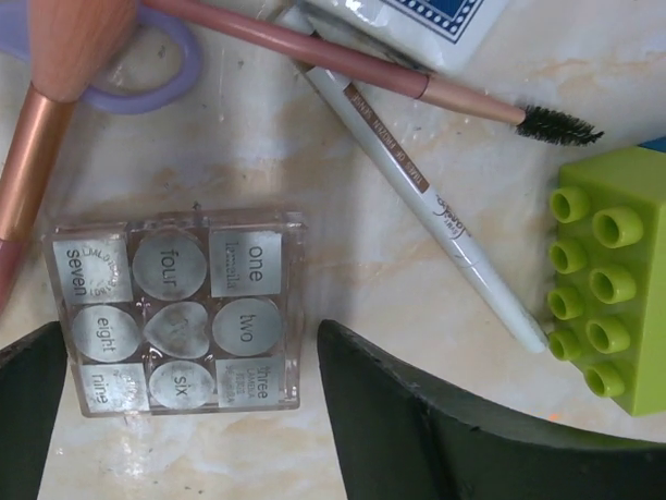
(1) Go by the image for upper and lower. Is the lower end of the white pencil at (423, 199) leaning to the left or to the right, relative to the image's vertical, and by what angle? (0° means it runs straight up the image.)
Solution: 38° right
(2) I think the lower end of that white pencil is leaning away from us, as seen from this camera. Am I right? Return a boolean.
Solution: true
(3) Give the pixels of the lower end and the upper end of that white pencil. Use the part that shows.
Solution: (541, 351) and (315, 63)
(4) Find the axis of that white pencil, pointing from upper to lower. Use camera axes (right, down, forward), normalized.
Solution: x=0.59, y=0.65, z=0.48
